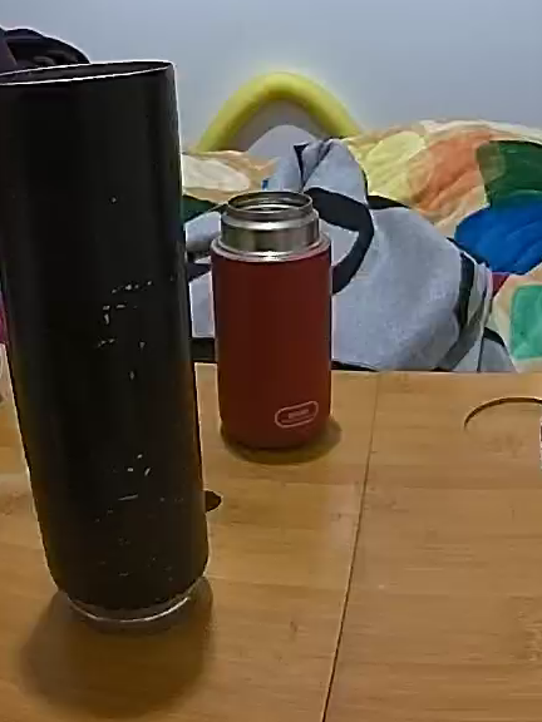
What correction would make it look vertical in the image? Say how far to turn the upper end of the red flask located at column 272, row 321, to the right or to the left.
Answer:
Turn it to the left by 1°.
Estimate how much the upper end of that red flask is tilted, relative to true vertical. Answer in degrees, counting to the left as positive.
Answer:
-1
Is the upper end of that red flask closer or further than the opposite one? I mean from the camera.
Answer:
Closer.
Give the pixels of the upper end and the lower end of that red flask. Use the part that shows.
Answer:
column 273, row 192 and column 269, row 449
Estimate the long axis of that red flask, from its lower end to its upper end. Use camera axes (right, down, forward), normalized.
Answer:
x=0.01, y=-0.93, z=-0.37
